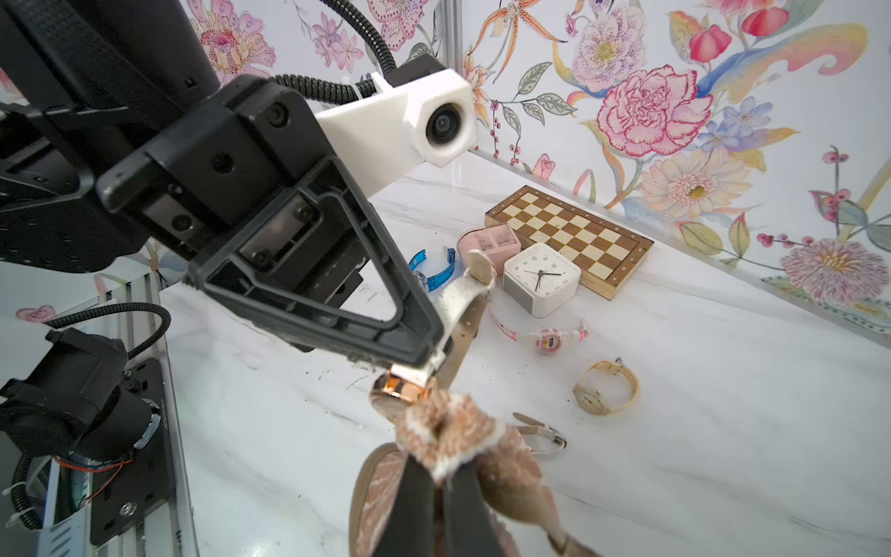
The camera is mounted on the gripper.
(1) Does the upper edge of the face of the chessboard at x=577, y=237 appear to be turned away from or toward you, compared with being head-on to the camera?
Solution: Away from me.
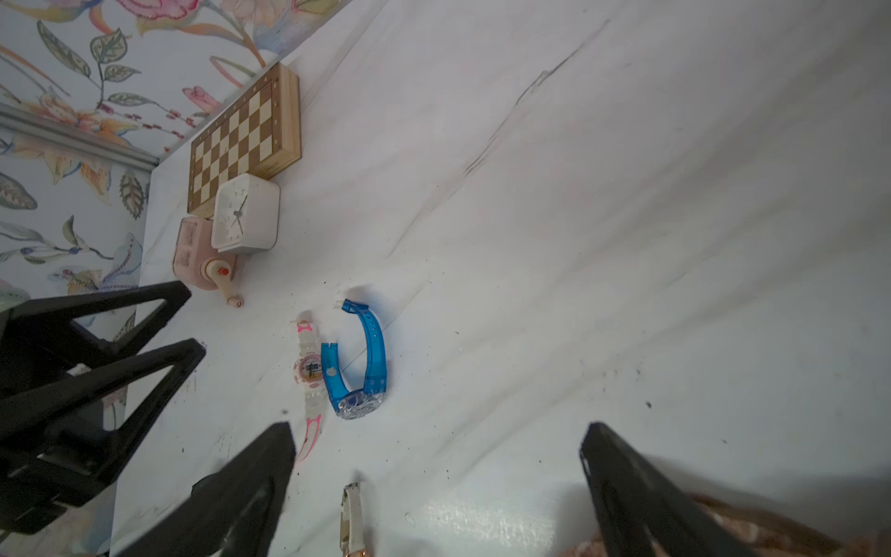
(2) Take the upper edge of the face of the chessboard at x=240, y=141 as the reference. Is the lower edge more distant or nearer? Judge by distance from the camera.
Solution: Nearer.
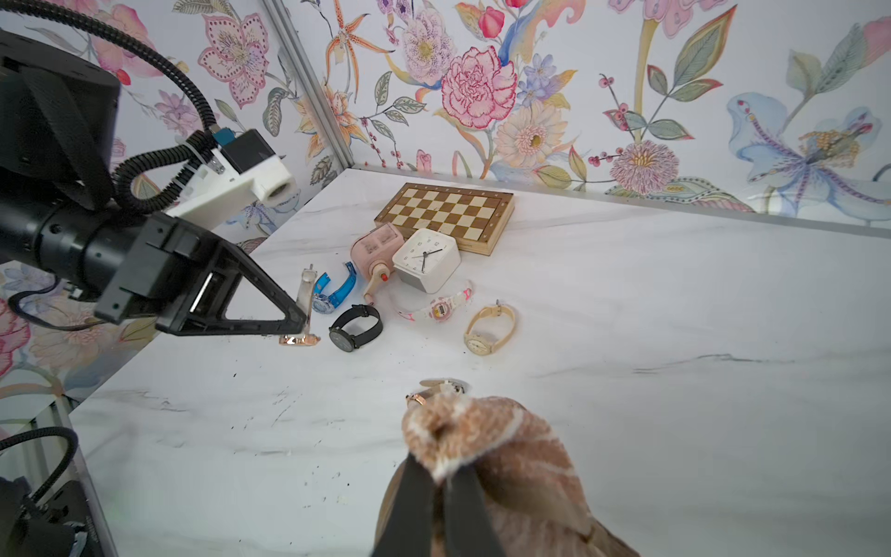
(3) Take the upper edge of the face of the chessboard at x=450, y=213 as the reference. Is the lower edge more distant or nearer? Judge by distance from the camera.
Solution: Nearer.
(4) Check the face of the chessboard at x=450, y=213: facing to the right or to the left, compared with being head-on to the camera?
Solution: To the left.
